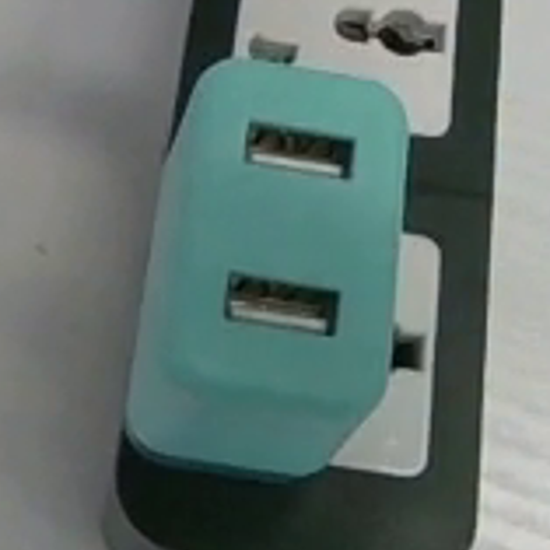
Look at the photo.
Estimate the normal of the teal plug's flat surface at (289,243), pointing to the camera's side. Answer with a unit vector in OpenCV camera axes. (0.15, -0.27, -0.95)
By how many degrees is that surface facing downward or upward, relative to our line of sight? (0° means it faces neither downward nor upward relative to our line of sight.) 17° upward
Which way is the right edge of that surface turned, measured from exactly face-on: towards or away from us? away from us
